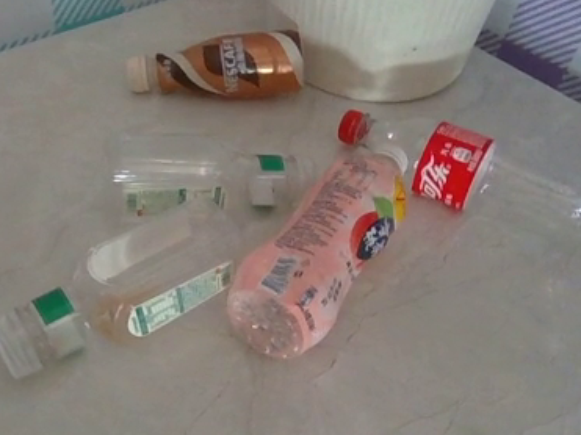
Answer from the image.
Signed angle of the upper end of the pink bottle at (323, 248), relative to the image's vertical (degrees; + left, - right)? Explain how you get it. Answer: Ends: upper (395, 146); lower (252, 348)
Result: -35
